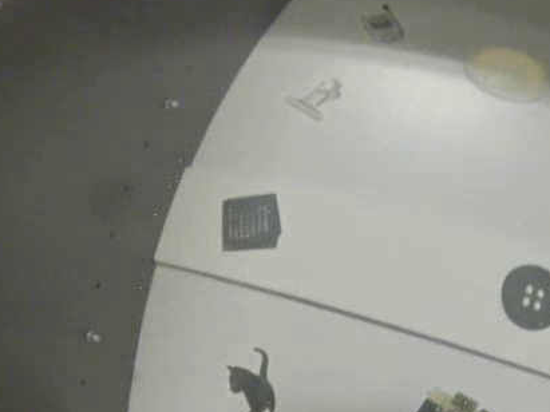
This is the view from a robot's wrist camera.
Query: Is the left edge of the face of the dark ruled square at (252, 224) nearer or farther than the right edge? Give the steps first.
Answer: Normal (right, down, forward): [-0.28, -0.29, -0.91]
Result: Farther
